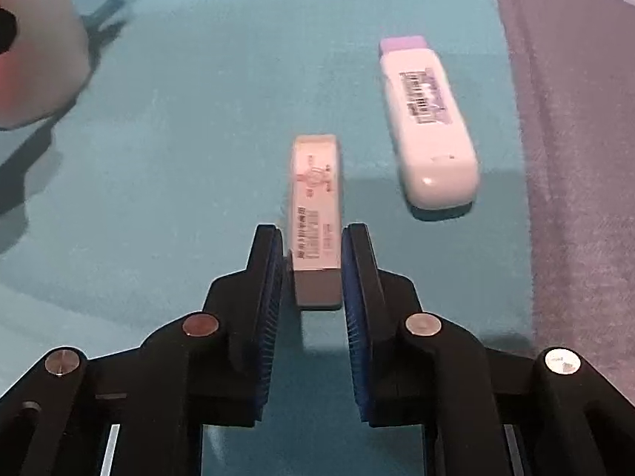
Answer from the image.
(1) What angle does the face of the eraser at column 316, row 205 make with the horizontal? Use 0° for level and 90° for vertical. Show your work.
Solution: Normal (right, down, forward): (-0.09, -0.49, -0.87)
Up: (-0.07, -0.39, -0.92)
Result: 7 degrees
